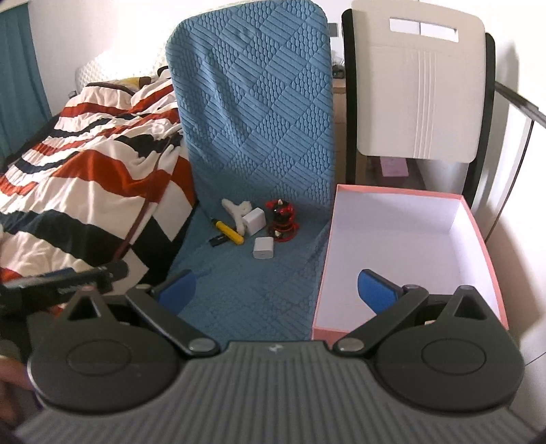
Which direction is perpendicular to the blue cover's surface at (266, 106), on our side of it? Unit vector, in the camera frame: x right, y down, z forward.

[-0.25, 0.59, -0.77]

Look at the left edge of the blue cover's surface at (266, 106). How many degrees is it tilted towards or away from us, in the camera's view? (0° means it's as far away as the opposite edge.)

16 deg away

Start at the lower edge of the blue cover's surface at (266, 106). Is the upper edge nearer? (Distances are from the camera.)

yes

